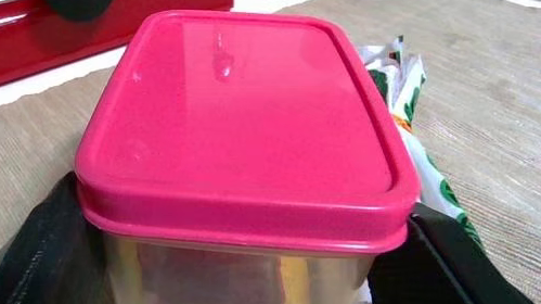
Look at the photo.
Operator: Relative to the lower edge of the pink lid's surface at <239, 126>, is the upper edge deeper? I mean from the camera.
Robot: yes
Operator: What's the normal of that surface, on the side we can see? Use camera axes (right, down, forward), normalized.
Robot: [0.11, -0.83, -0.55]
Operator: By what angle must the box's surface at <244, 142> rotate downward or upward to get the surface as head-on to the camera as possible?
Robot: turn it 58 deg downward
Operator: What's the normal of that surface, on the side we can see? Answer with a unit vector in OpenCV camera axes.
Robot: [0.11, -0.83, -0.54]
